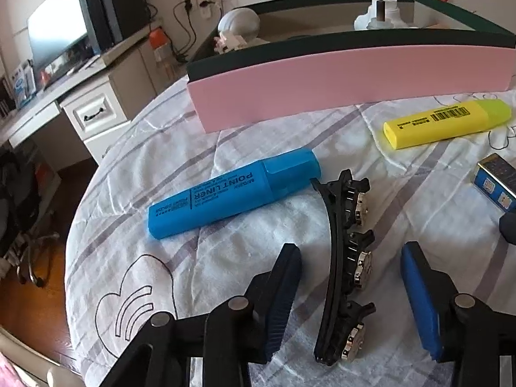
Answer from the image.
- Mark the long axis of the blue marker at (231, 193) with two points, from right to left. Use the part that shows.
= (318, 161) and (147, 227)
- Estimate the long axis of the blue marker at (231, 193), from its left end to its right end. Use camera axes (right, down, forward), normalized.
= x=0.94, y=-0.35, z=-0.06
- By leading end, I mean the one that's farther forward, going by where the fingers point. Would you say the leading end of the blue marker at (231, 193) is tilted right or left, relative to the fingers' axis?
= Right.
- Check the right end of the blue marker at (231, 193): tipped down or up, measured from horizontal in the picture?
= Up.
